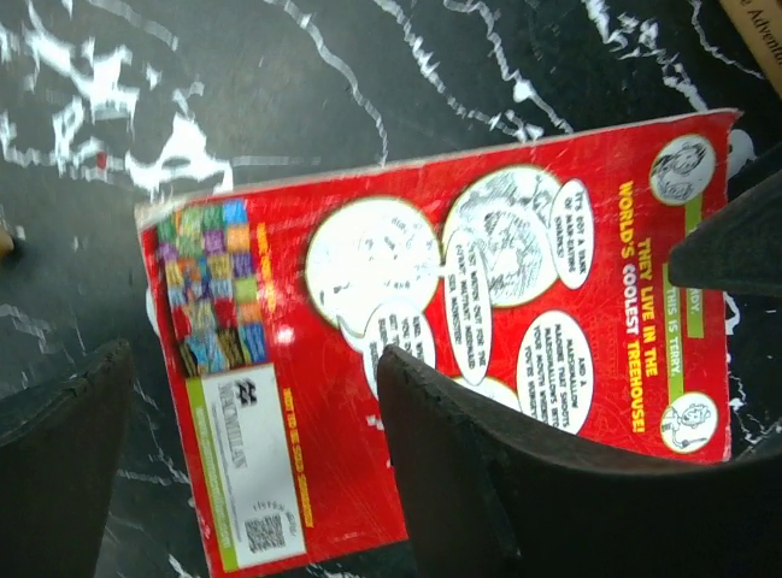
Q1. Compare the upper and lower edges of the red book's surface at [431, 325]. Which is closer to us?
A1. Upper

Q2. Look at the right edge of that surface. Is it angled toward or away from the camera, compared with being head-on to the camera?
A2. Away

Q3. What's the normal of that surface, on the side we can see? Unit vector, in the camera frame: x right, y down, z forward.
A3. (0.36, 0.14, -0.92)

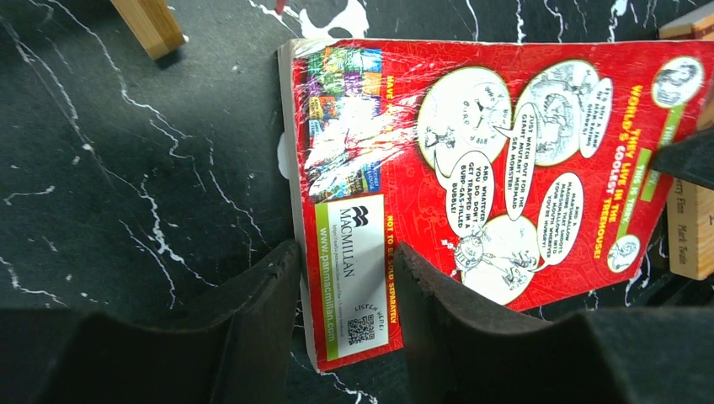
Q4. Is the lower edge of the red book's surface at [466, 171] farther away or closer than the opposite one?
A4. Farther away

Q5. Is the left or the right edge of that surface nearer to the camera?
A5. Left

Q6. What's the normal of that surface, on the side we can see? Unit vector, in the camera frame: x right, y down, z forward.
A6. (0.35, 0.29, -0.89)

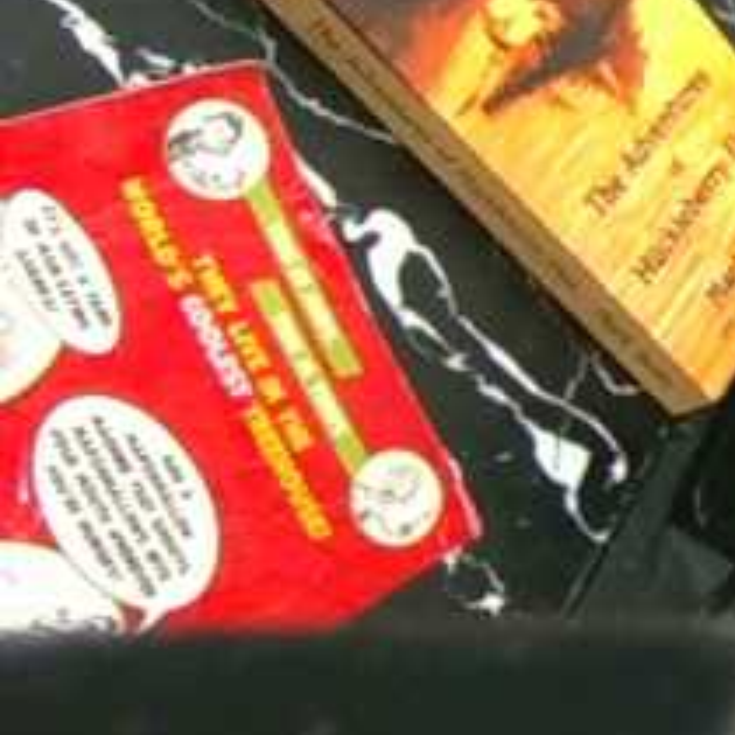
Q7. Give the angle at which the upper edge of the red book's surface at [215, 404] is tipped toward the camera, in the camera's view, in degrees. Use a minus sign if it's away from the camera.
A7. -12

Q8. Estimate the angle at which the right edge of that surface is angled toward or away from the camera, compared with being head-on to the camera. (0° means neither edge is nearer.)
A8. Away by 34°

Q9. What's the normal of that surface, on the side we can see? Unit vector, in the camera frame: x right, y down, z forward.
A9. (0.60, -0.19, -0.77)

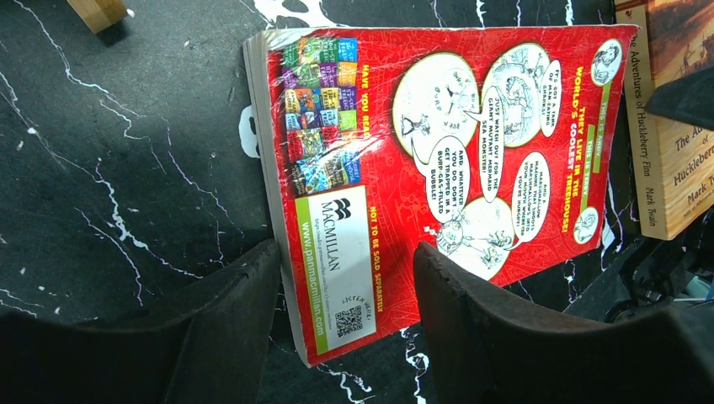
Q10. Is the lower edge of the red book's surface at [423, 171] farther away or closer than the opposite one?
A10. Farther away

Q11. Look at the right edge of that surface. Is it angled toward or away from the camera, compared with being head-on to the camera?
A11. Away

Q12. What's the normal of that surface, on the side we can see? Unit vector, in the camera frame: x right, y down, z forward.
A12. (0.46, 0.22, -0.86)

